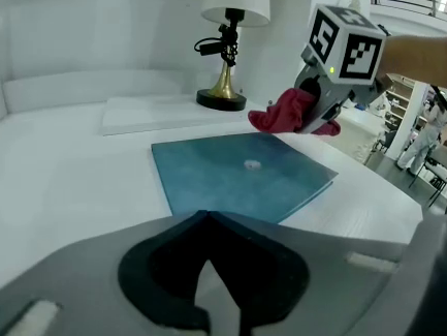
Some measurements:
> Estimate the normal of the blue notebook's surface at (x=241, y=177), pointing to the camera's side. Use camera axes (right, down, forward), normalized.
[0.18, -0.77, -0.61]
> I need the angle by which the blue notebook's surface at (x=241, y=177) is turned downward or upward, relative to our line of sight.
49° upward.
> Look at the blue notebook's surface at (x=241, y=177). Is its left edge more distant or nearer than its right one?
Nearer.
